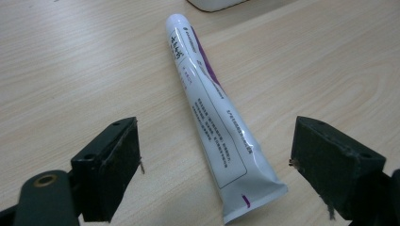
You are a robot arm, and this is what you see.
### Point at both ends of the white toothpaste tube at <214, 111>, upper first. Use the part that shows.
<170, 15> and <258, 209>

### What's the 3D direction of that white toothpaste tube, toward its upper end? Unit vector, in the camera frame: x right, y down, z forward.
x=-0.32, y=-0.80, z=0.51

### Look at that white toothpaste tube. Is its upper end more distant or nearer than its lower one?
More distant.

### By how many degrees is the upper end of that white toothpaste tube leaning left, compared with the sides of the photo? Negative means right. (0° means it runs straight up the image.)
24

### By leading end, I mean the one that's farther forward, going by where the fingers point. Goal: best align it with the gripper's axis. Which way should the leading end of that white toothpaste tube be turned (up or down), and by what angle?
Turn it down by 40 degrees.

